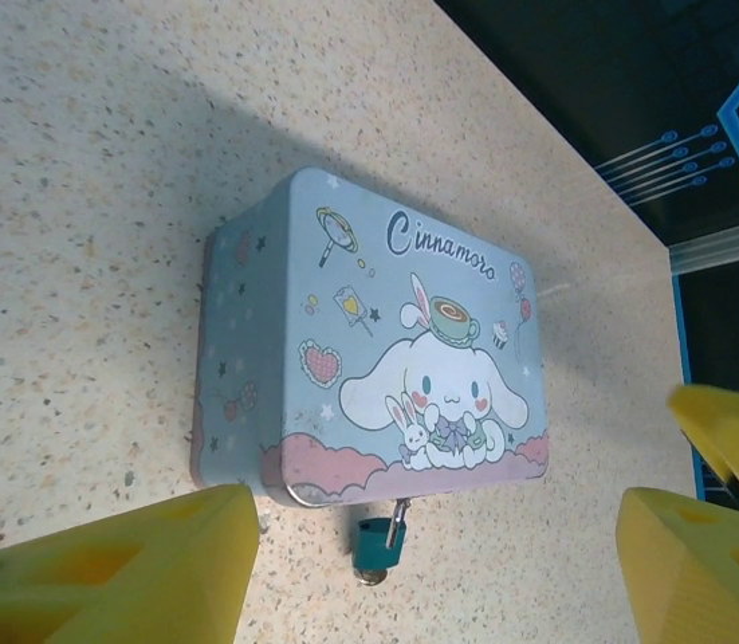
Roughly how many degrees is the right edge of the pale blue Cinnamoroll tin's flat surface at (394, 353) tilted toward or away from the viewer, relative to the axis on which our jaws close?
away by 49 degrees
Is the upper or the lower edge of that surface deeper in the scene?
upper
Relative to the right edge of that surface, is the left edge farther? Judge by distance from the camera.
no
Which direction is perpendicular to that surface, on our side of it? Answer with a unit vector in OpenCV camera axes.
x=0.66, y=-0.19, z=-0.73
